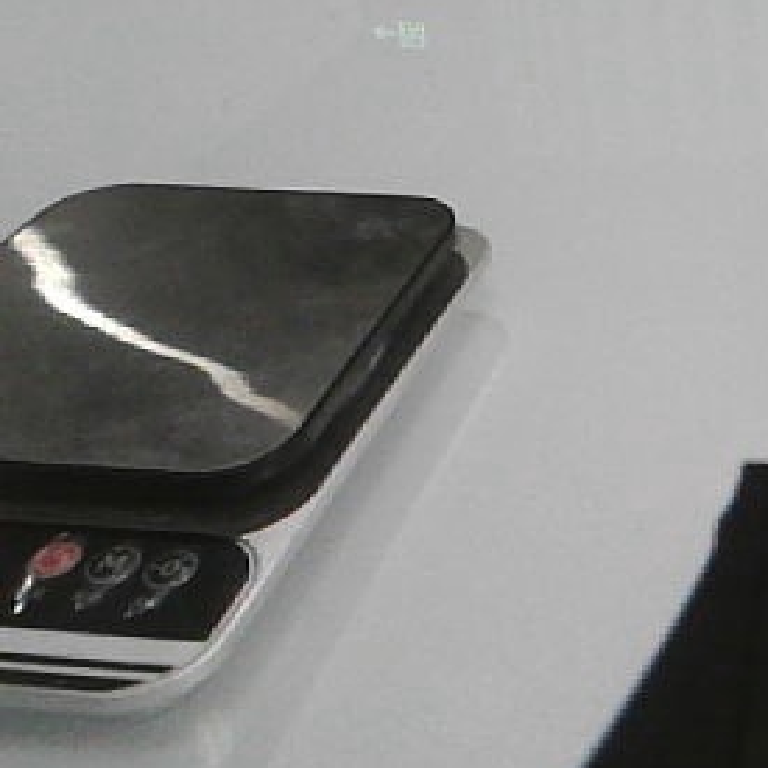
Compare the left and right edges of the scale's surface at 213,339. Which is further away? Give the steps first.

Normal (right, down, forward): [-0.18, -0.81, -0.56]
Result: The left edge

